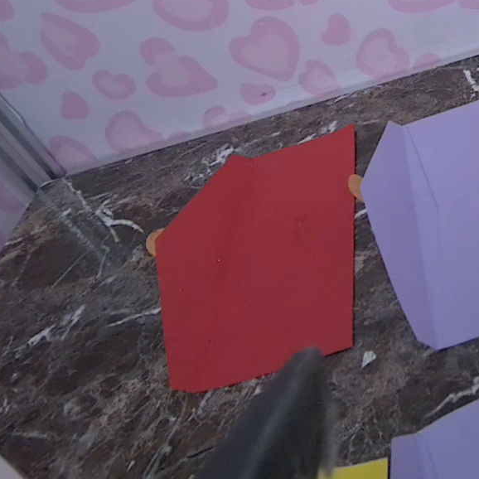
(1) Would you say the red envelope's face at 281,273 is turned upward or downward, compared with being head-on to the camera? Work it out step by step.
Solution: Normal (right, down, forward): [-0.45, -0.61, -0.65]
Result: Upward.
